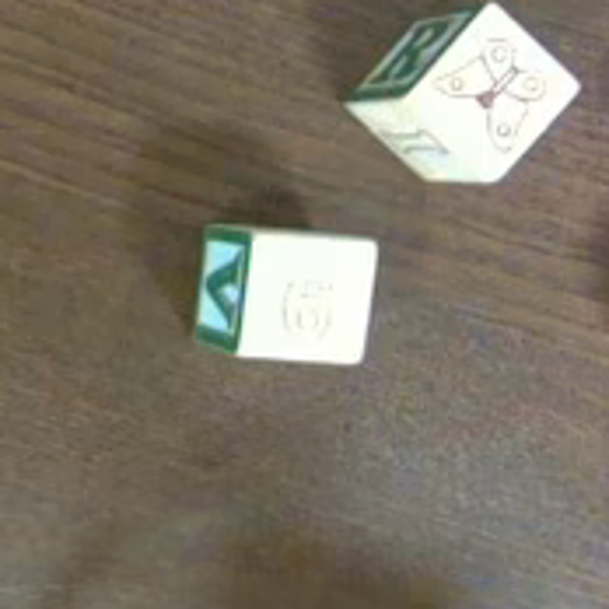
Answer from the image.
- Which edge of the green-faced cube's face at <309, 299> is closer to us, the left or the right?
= The left edge.
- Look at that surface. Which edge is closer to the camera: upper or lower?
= The upper edge.
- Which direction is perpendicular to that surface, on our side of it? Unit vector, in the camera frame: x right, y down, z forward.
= [0.41, 0.18, -0.89]
